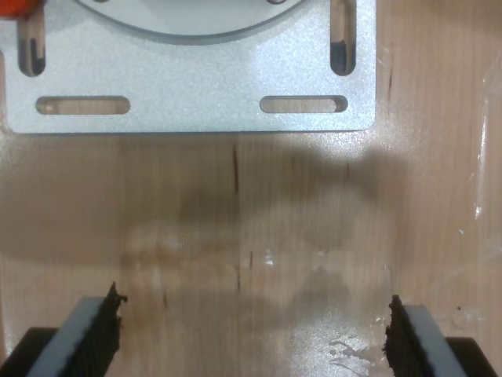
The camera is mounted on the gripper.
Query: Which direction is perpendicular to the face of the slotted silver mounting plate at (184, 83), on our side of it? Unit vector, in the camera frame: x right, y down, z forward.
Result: [0.02, 0.11, -0.99]
